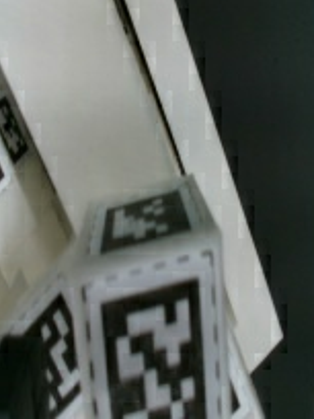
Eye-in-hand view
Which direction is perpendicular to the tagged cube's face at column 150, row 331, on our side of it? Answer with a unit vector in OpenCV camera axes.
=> [0.06, 0.29, -0.96]
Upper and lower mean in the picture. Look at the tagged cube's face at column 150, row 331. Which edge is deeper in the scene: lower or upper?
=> lower
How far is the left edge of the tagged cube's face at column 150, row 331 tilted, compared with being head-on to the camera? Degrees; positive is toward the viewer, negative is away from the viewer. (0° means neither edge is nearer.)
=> 3
